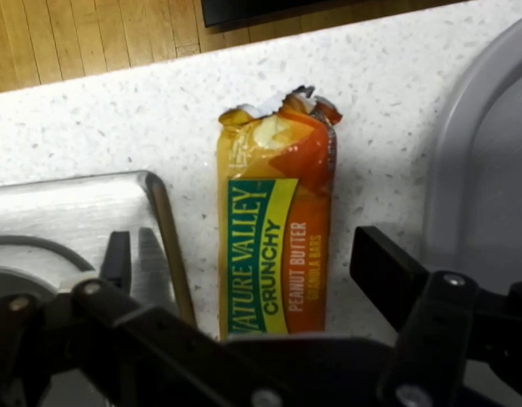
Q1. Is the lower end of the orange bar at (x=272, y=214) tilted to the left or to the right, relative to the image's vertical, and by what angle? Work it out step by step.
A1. Ends: lower (x=270, y=344); upper (x=274, y=85)
Result: left by 1 degree

